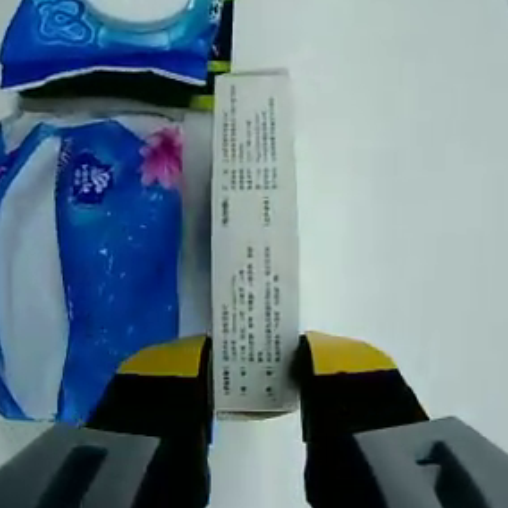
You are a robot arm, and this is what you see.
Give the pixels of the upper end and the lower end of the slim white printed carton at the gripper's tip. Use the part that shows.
column 254, row 70 and column 255, row 419
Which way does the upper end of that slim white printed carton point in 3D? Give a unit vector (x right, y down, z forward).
(0.00, -1.00, 0.03)
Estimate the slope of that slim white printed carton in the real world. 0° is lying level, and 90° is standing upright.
2°
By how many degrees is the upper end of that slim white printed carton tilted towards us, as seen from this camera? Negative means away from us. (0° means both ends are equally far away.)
-4
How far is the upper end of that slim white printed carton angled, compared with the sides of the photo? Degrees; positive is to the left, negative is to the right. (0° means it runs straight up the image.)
0
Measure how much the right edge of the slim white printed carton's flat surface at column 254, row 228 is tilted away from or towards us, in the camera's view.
0°
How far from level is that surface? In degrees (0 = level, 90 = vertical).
6°
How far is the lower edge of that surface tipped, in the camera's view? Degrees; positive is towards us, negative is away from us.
6
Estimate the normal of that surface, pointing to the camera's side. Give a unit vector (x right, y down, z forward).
(0.00, -0.03, -1.00)
